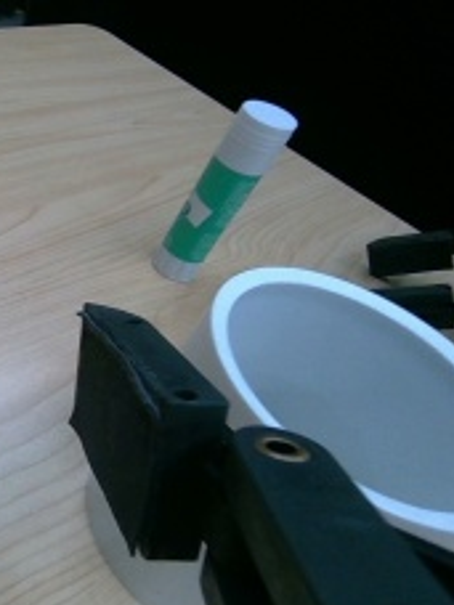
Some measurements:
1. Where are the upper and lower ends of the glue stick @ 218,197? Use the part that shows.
276,107 and 166,277
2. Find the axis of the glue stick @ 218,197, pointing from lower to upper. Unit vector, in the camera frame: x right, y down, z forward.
(0.48, -0.69, -0.54)
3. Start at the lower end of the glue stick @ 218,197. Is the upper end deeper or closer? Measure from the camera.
closer
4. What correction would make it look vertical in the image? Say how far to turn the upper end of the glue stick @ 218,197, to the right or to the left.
turn it to the left by 33 deg
